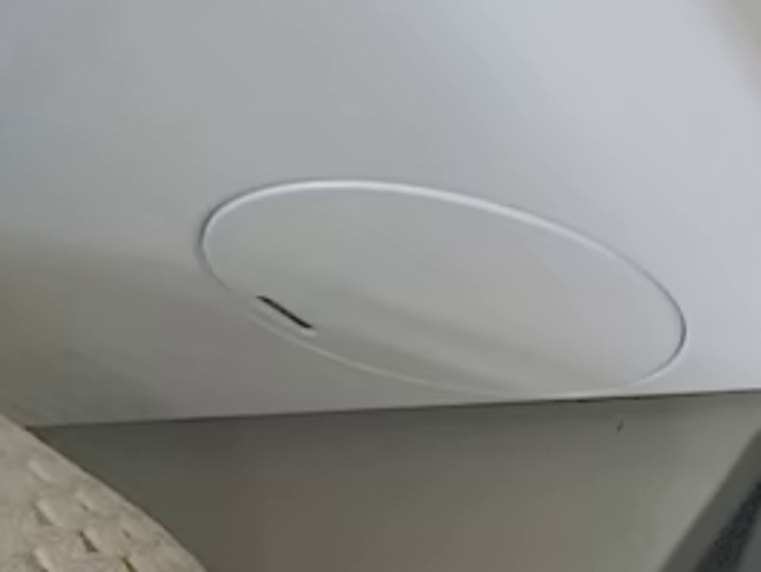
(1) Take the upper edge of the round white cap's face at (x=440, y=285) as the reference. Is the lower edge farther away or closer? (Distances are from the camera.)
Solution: farther away
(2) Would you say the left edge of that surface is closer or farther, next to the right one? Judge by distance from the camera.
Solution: farther
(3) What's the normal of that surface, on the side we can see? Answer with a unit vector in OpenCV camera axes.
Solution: x=-0.24, y=0.88, z=-0.41
